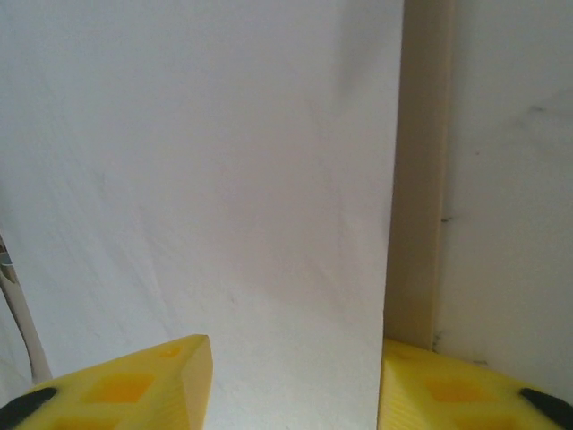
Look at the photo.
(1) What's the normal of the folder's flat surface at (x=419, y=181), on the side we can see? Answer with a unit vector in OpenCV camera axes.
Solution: x=-0.50, y=0.31, z=-0.81
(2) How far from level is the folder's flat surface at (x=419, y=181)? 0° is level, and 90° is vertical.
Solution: 1 degree.
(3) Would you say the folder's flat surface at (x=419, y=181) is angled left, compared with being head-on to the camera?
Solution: Yes.
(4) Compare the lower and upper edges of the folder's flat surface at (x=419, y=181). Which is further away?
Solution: Lower.
